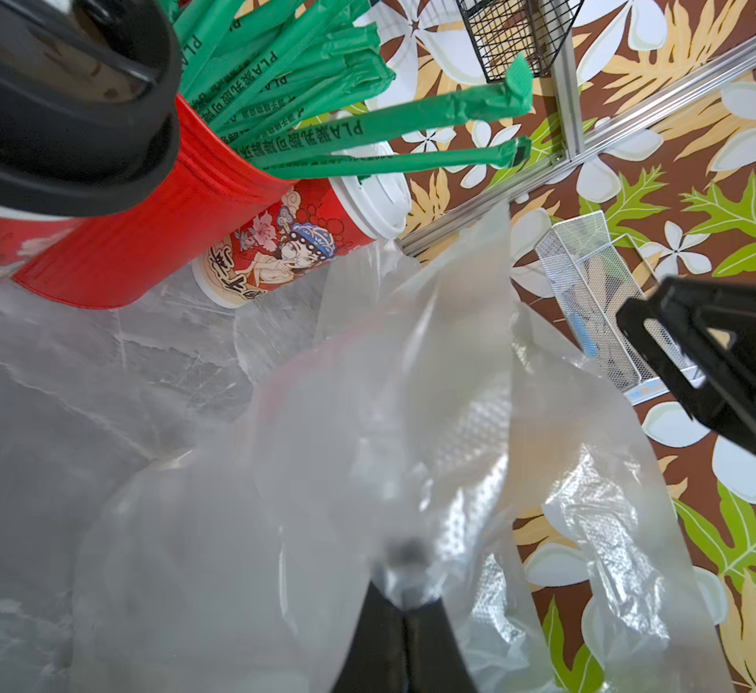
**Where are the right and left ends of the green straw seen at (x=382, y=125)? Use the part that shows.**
(x=532, y=89) and (x=239, y=159)

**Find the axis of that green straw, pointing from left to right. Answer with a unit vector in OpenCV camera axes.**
[0.83, 0.08, -0.56]

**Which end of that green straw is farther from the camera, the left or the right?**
left

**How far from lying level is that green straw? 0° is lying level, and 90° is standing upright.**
63°

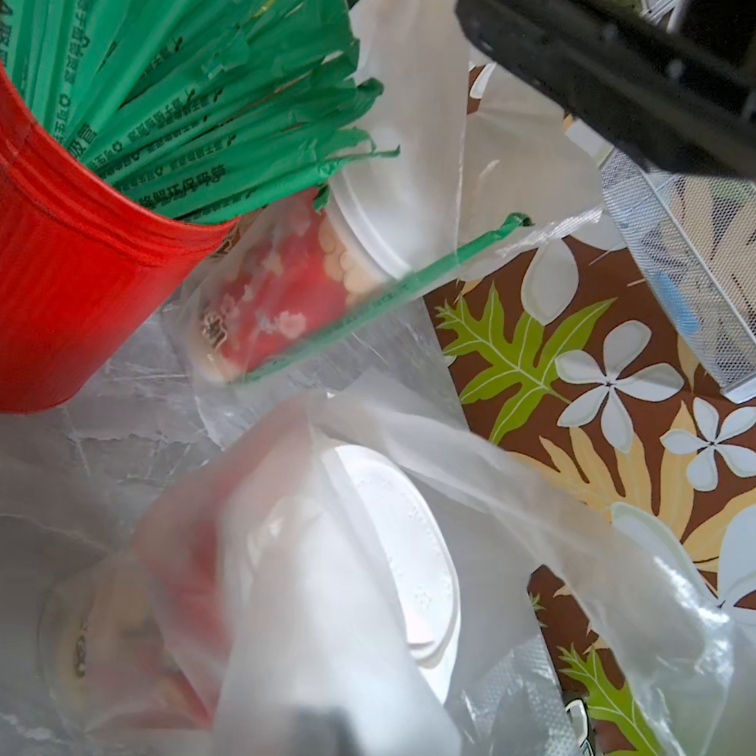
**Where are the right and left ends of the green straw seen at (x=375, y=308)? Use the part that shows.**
(x=530, y=217) and (x=239, y=387)

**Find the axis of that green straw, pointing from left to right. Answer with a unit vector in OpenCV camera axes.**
[0.78, -0.34, -0.52]

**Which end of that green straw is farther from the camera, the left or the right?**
left

